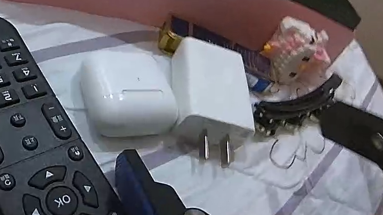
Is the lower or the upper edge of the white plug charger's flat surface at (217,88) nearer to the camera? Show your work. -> Normal (right, down, forward): [0.45, -0.52, -0.73]
Result: The lower edge
